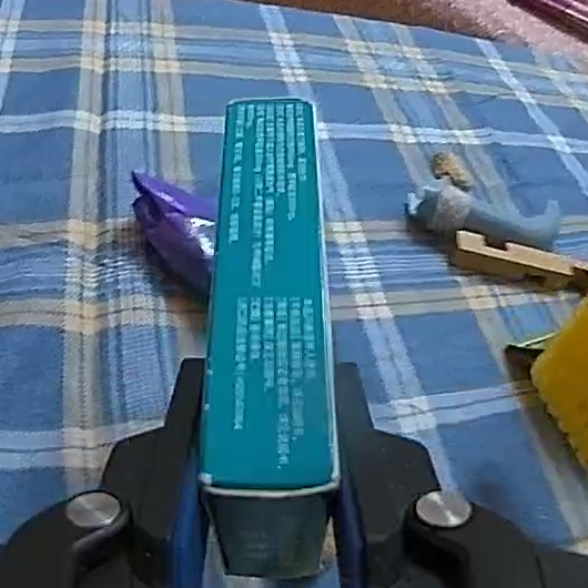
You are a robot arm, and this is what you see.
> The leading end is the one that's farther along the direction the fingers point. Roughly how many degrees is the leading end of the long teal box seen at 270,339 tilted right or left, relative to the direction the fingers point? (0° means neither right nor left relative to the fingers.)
1 degree right
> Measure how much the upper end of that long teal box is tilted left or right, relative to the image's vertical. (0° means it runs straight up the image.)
1 degree right
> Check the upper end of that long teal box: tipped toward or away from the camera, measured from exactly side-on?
Away
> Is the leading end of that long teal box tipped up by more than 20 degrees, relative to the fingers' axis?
Yes
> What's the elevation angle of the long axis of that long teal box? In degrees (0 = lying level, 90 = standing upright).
4 degrees
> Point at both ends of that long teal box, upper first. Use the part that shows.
274,99 and 267,577
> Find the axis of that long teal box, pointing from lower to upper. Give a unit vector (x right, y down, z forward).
x=-0.01, y=-0.80, z=0.59
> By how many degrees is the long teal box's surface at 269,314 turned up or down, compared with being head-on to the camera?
36 degrees up
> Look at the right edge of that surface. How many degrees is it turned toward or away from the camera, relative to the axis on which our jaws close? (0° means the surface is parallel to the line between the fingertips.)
3 degrees toward
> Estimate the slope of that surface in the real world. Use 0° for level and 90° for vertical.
16 degrees
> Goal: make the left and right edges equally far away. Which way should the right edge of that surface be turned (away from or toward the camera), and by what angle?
Turn it 4 degrees away from the camera
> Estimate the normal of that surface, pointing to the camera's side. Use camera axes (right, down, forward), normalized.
x=-0.02, y=-0.61, z=-0.79
